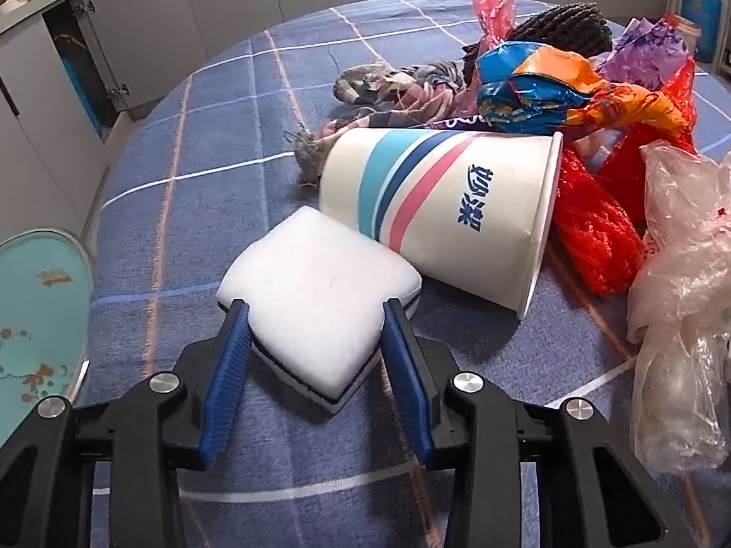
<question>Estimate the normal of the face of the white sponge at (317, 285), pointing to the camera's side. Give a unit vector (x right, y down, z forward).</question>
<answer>[0.06, -0.62, -0.78]</answer>
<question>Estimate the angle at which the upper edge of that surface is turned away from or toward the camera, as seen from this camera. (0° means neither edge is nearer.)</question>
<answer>away by 36°</answer>
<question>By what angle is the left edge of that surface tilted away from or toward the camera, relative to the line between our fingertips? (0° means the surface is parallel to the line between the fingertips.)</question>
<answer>away by 3°</answer>
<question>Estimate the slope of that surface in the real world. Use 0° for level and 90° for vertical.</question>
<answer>6°</answer>
